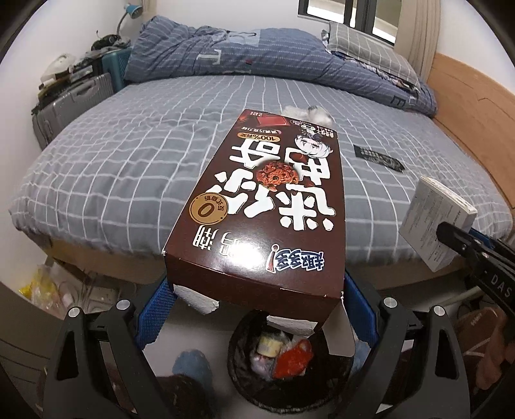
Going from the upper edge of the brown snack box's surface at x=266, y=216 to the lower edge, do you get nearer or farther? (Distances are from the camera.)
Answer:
nearer
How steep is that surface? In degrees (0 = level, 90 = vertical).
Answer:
8 degrees
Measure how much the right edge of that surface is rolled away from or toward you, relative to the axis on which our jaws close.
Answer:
5 degrees away from me
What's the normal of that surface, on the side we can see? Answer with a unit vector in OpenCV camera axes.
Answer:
(0.11, -0.58, -0.81)
